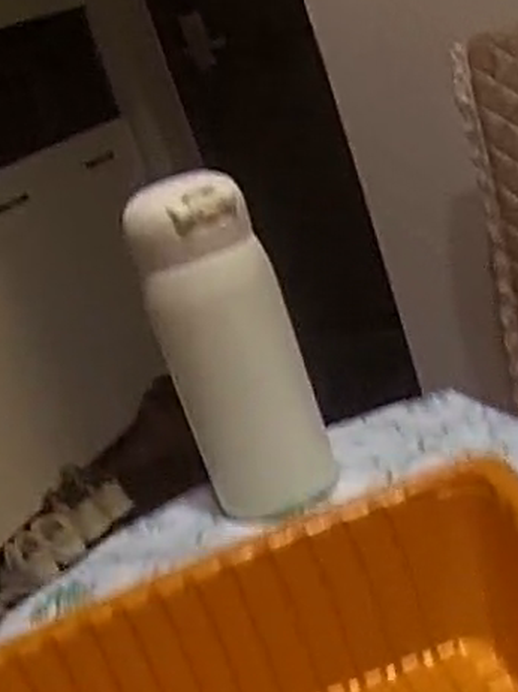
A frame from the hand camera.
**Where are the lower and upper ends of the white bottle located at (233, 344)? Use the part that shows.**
(291, 516) and (175, 175)

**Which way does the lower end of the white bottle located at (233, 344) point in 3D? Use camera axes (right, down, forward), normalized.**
[0.30, 0.91, 0.27]

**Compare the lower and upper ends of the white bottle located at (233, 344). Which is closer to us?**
Upper.

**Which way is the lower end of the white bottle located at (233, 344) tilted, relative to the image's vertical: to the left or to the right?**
Right.

